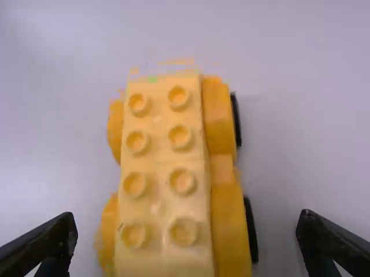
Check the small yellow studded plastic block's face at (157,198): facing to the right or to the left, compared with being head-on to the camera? Left
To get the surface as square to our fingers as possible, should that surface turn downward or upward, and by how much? Turn it down by 43°
